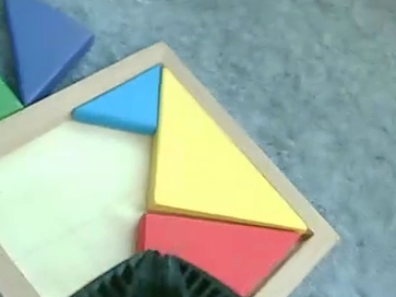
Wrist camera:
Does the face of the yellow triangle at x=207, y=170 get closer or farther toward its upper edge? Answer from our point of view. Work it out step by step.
Normal (right, down, forward): (0.37, -0.47, -0.80)
Result: farther

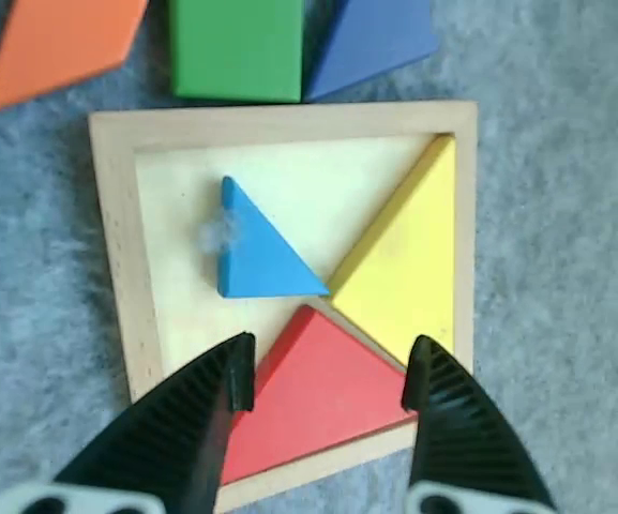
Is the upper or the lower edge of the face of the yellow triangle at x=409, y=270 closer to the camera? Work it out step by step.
Normal (right, down, forward): (0.46, 0.19, -0.87)
Result: upper

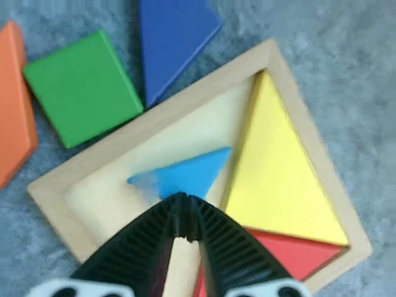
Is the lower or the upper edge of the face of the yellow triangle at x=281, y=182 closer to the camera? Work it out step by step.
Normal (right, down, forward): (0.16, 0.14, -0.98)
Result: upper

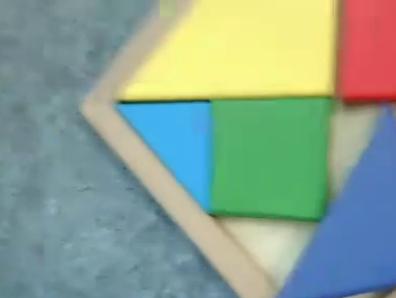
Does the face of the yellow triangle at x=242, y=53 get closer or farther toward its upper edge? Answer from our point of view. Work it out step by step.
Normal (right, down, forward): (-0.36, -0.12, -0.93)
Result: farther

